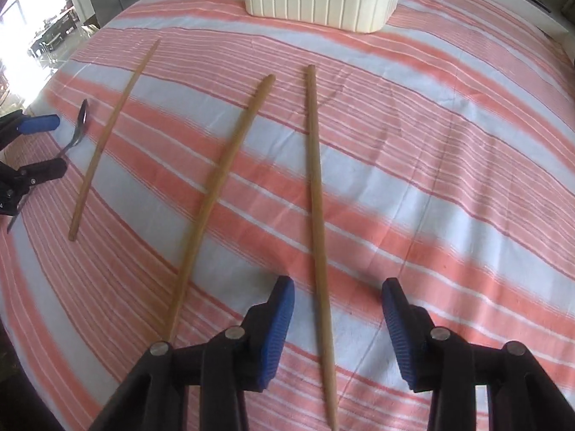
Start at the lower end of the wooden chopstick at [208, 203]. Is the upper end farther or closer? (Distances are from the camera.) farther
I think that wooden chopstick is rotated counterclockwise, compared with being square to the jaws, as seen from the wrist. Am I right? no
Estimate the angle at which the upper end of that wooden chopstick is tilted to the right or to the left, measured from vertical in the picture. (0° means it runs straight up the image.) 21° right
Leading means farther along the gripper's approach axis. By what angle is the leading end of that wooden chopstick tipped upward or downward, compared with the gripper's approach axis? 52° up
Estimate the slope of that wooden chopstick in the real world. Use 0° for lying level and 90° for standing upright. 1°
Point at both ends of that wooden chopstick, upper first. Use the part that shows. [272, 74] and [169, 341]
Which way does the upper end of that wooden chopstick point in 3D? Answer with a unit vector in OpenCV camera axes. x=0.26, y=-0.90, z=0.34
